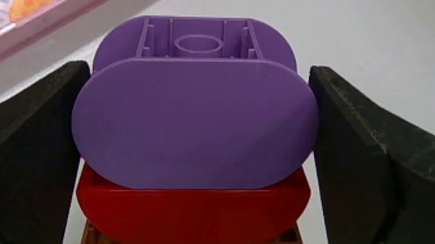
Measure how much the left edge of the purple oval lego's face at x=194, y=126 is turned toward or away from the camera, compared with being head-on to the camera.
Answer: Toward by 1°
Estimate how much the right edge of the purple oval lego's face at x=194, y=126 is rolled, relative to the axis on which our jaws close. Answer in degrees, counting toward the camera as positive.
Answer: -4
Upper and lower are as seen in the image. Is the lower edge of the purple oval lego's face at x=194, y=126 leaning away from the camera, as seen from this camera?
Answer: Yes
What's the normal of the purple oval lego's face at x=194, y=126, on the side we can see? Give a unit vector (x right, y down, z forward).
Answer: x=0.05, y=0.50, z=-0.86
